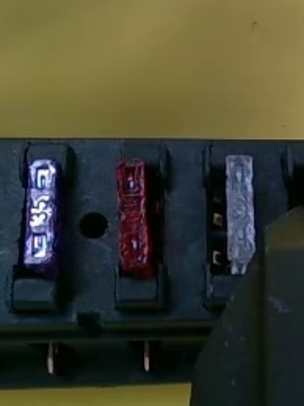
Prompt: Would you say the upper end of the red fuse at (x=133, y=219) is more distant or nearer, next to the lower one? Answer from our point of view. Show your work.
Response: Ends: upper (x=129, y=160); lower (x=137, y=278)
Axis, lower to upper (right, down, forward): (-0.08, -0.92, 0.39)
Result: More distant

